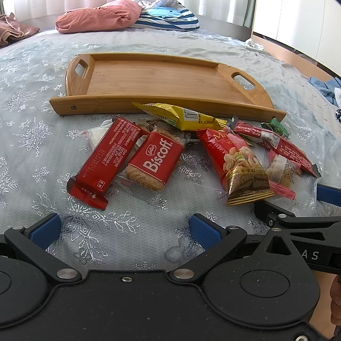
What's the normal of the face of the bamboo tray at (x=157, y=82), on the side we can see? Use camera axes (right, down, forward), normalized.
[0.18, -0.68, -0.71]
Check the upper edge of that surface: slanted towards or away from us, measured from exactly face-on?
away
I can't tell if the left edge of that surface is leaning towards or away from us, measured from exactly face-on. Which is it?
towards
